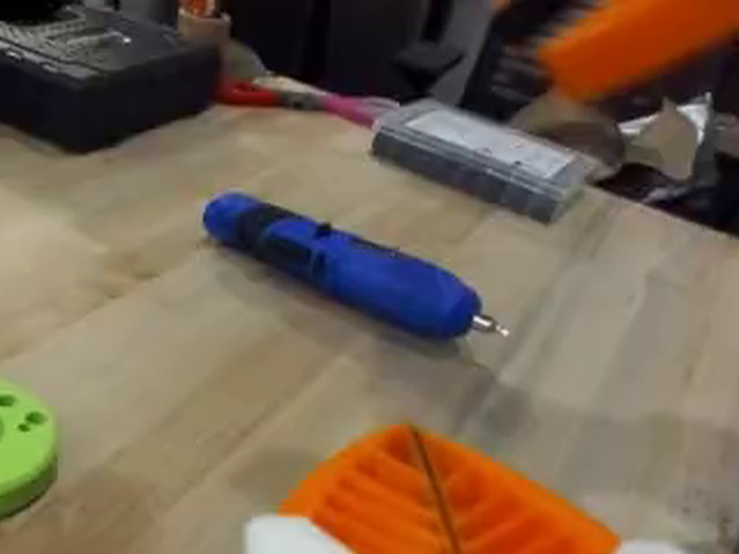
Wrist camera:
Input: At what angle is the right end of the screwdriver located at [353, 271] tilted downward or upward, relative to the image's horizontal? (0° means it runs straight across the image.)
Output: 23° down
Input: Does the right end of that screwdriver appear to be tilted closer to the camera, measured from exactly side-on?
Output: yes
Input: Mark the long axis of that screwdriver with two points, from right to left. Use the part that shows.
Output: [506, 334] and [205, 209]
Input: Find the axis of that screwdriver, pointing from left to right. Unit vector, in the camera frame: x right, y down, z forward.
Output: x=0.88, y=0.38, z=-0.30
